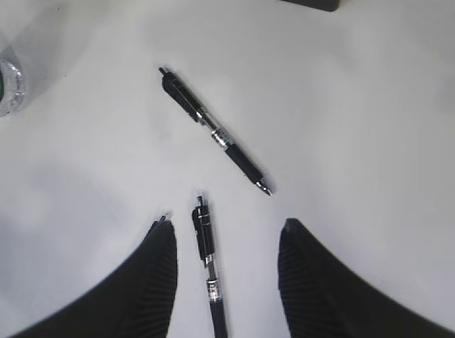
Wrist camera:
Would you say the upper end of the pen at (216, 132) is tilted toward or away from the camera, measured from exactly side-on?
away
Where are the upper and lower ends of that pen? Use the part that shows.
(158, 69) and (272, 193)
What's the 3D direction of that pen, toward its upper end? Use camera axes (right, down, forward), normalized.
x=-0.67, y=-0.74, z=0.09
